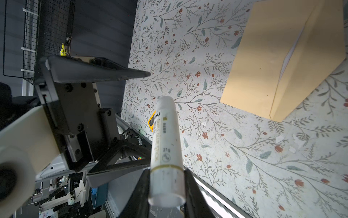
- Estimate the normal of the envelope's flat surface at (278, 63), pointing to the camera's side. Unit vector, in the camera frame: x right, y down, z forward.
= [-0.66, -0.05, -0.75]
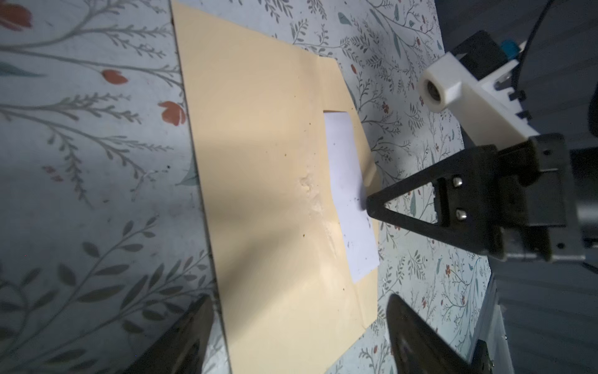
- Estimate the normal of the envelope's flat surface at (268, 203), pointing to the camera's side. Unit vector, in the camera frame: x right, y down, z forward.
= [0.63, -0.12, -0.77]
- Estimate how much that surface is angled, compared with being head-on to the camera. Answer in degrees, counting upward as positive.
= 5
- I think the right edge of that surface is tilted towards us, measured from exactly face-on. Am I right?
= No.
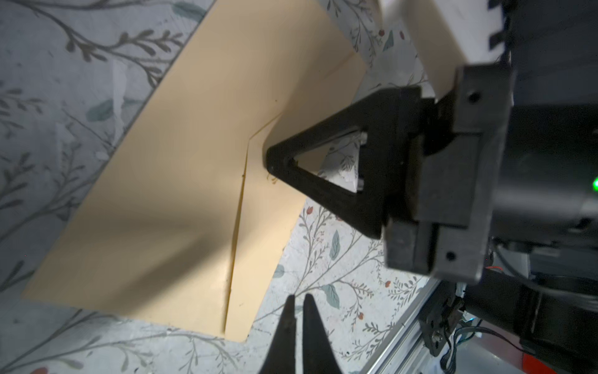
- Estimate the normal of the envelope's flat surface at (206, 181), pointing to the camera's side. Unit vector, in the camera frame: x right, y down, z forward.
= [0.51, 0.08, -0.86]
